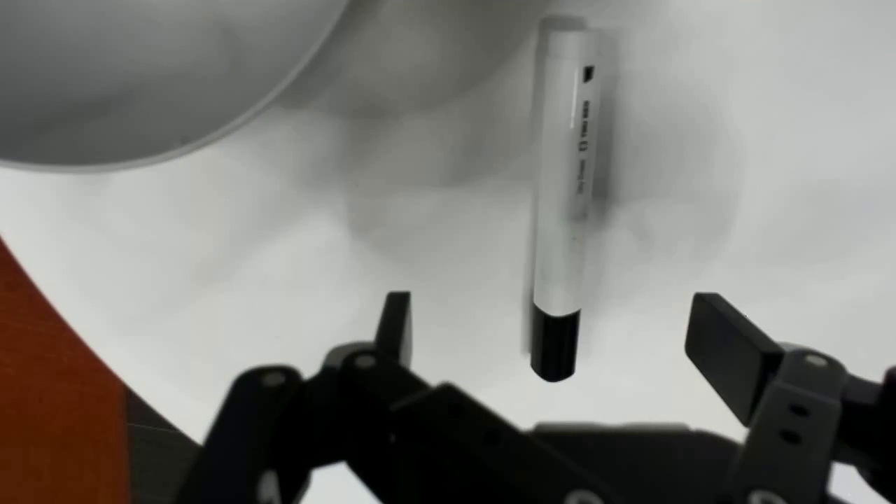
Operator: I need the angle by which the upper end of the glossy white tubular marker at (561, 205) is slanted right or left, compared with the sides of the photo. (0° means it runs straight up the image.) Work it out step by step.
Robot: Ends: upper (568, 16); lower (554, 381)
Result: 2° right
